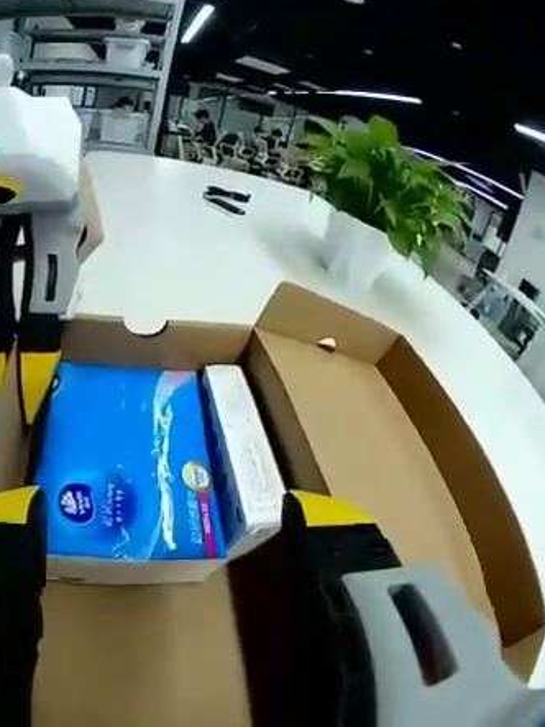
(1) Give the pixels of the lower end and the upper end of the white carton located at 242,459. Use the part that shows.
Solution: 257,554 and 224,363
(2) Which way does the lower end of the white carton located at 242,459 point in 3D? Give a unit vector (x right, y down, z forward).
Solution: [0.25, 0.70, -0.67]
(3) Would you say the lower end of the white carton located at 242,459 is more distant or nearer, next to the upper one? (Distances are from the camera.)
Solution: Nearer.
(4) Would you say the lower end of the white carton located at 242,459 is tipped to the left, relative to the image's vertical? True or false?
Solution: False.
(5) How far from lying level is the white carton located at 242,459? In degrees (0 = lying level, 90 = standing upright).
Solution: 3°.
